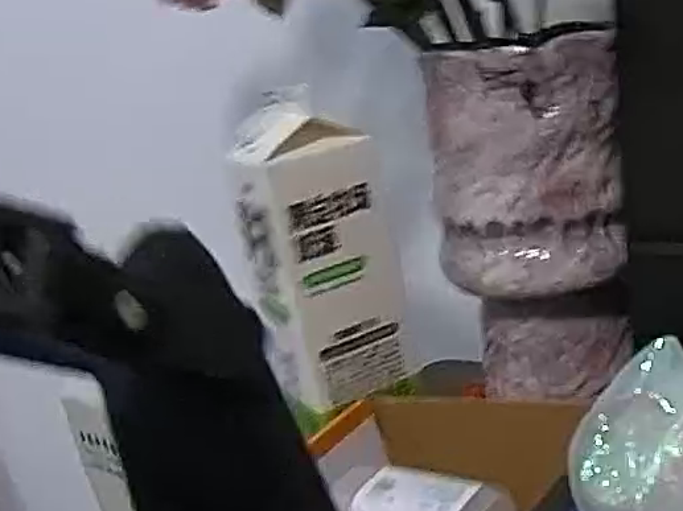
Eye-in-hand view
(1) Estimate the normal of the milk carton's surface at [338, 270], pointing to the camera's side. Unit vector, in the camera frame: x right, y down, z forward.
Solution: [0.39, 0.14, -0.91]
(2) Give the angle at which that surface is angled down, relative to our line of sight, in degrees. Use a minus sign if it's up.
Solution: 9
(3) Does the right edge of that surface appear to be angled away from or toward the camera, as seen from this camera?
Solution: Away from the camera
